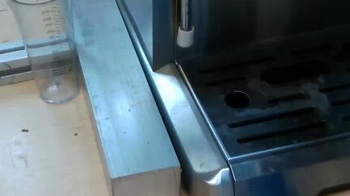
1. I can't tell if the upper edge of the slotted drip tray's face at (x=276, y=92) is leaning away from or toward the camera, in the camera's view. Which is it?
away
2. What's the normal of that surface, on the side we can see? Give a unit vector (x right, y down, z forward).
[0.03, -0.73, -0.68]
